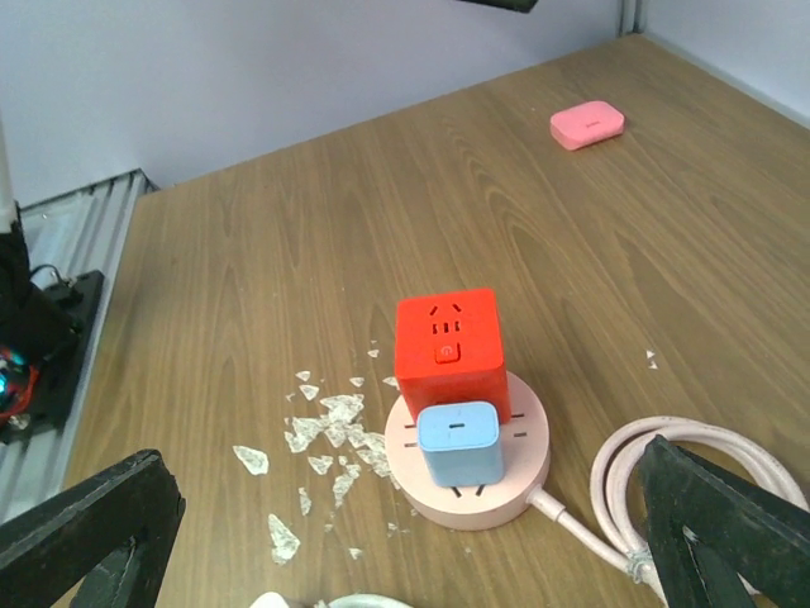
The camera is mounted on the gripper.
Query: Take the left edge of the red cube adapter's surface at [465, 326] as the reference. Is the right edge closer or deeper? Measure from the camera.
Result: closer
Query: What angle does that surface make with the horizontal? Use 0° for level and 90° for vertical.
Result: 1°
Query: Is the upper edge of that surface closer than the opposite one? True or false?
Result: false
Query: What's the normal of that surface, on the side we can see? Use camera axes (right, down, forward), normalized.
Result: [-0.23, -0.66, -0.72]
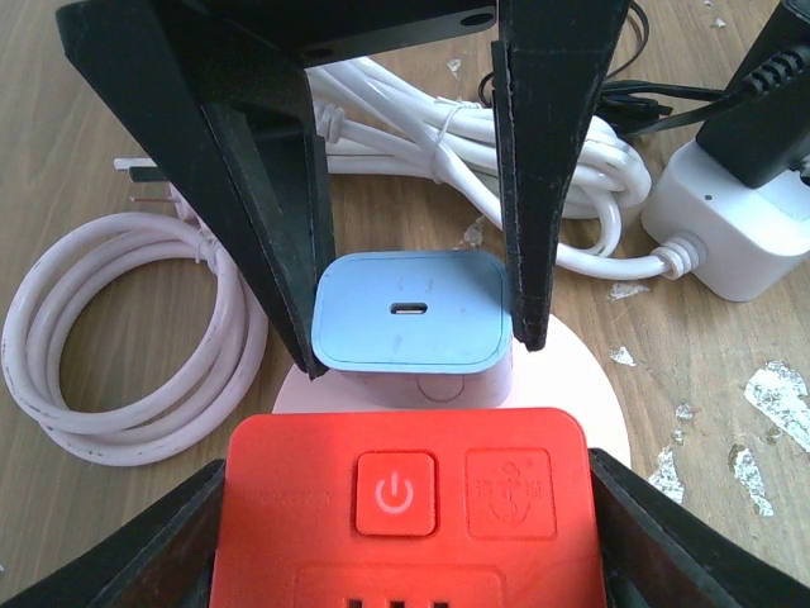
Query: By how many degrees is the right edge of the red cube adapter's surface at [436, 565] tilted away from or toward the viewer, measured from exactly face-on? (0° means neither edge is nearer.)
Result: 5° toward
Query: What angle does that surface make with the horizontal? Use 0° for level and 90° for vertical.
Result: 1°
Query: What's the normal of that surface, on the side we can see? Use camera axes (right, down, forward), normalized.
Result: [-0.15, -0.39, -0.91]
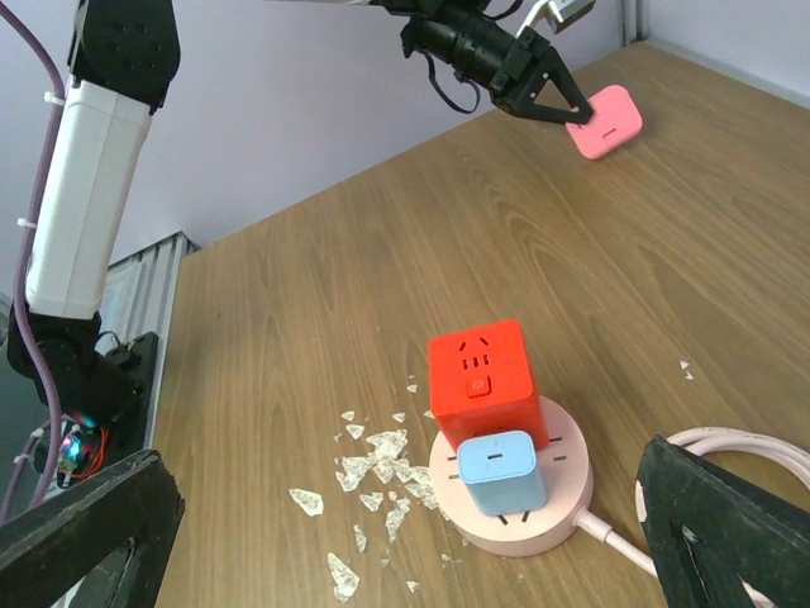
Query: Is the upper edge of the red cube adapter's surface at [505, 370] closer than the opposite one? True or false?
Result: false
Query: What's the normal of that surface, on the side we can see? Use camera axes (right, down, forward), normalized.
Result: [-0.35, -0.65, -0.67]
